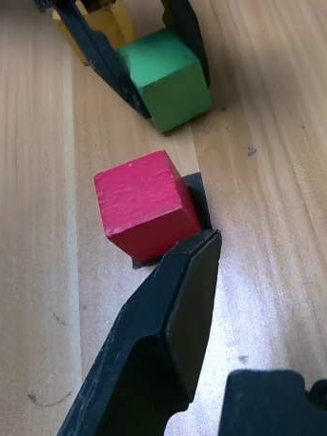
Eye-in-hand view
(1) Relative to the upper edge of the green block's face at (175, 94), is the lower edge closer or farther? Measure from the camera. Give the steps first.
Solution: Normal (right, down, forward): (0.38, 0.72, -0.58)
Result: farther
